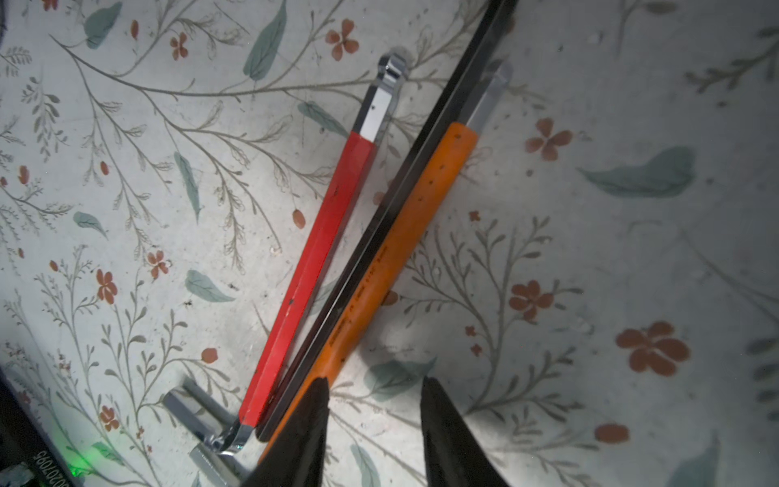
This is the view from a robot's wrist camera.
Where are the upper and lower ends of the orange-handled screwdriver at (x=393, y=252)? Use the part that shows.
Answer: (x=506, y=62) and (x=276, y=446)
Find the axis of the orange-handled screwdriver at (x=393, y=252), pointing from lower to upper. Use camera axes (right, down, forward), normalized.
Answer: [0.52, -0.83, -0.21]
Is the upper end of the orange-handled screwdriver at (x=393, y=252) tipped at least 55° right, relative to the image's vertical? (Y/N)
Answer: N
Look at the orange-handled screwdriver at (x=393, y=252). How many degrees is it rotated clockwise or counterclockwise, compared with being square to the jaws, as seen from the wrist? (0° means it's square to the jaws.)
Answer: Clockwise by 31°
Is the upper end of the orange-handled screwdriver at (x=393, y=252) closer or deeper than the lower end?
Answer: Closer
